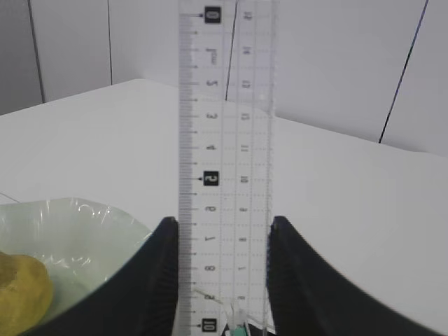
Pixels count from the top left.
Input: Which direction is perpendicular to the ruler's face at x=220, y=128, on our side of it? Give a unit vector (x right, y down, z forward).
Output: [0.01, 0.05, -1.00]
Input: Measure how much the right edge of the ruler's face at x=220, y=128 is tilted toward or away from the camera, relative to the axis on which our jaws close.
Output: Toward the camera by 1 deg.
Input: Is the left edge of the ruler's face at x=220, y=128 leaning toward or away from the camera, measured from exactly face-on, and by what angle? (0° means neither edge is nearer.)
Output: 0 deg.
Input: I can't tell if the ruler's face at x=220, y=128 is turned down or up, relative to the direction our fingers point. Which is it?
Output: Up.
